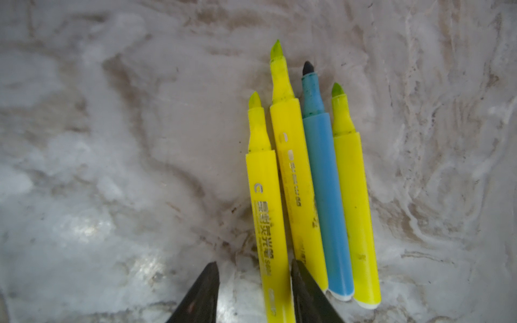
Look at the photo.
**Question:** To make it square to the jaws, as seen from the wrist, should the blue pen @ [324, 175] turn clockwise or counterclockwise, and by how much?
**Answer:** Turn it 13° clockwise

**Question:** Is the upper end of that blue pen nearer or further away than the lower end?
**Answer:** Nearer

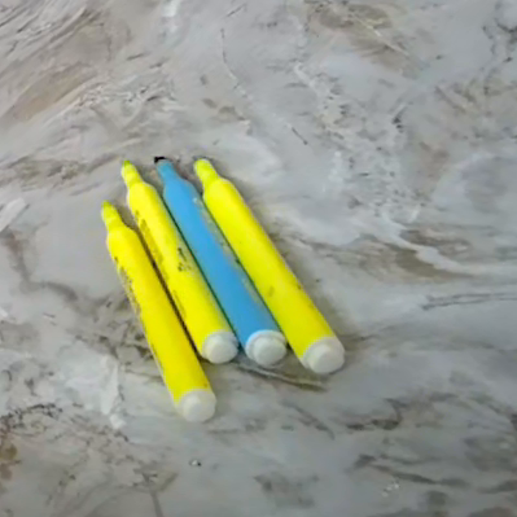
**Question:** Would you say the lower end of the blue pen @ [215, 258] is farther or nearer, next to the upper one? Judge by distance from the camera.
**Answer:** Nearer

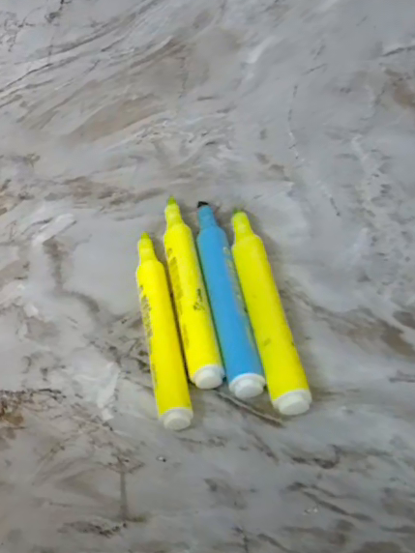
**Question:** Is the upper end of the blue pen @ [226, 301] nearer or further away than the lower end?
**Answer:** Further away

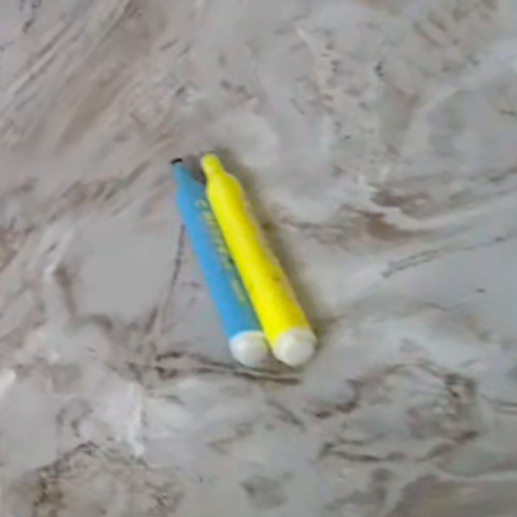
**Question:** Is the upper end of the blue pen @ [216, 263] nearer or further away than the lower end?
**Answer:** Further away

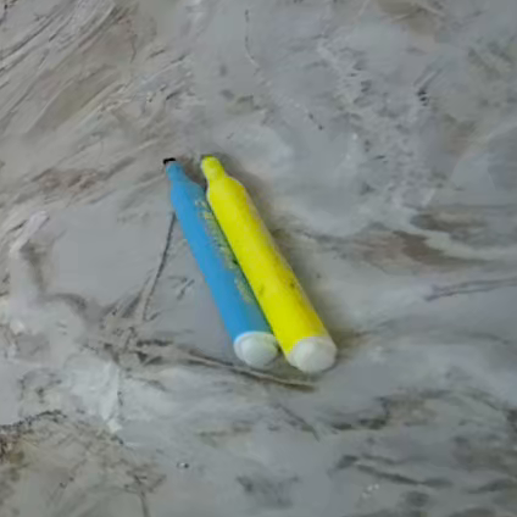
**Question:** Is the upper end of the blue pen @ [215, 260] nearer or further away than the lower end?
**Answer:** Further away

